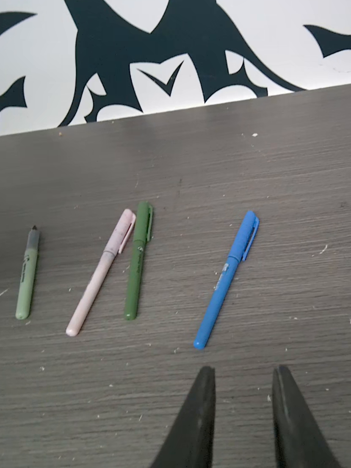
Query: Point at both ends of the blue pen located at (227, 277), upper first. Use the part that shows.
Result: (255, 212) and (196, 348)
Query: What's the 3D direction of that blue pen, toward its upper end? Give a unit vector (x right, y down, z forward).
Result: (0.48, -0.76, 0.44)
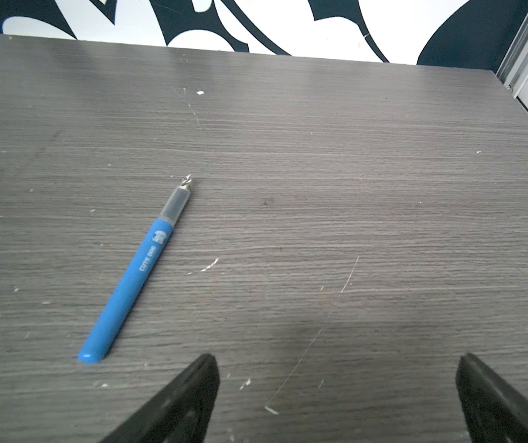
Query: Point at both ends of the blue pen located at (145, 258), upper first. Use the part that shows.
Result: (190, 175) and (87, 363)
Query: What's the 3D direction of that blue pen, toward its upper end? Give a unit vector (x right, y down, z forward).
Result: (0.22, -0.79, 0.57)
